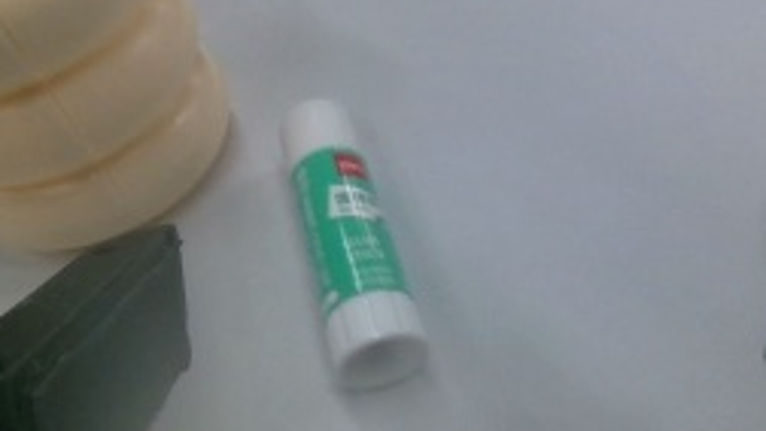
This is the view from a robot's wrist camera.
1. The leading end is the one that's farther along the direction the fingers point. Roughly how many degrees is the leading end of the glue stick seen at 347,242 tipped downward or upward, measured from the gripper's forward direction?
Up by 31 degrees
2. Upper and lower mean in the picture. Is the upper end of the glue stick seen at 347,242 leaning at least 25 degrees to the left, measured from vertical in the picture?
No
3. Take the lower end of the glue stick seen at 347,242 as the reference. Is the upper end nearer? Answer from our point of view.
No
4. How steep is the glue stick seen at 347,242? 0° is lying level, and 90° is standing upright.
1 degree
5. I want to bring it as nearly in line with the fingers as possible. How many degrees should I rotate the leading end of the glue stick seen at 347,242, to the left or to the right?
Turn it right by 18 degrees
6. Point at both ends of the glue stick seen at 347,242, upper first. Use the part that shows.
308,101 and 387,384
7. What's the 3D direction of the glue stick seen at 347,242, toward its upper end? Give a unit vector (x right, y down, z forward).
(-0.24, -0.73, 0.64)
